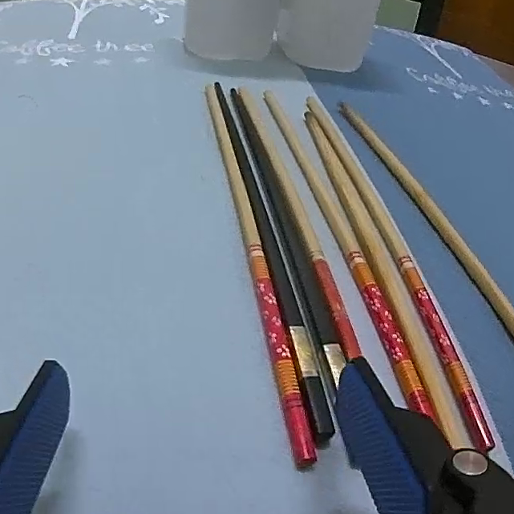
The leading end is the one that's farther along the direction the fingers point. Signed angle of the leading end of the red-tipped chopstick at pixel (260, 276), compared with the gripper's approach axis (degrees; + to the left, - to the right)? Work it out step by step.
Ends: upper (208, 87); lower (307, 466)
Axis, lower to upper (right, down, forward): (-0.19, -0.69, 0.70)
Fingers: (-0.12, -0.30, 0.95)
Result: 6

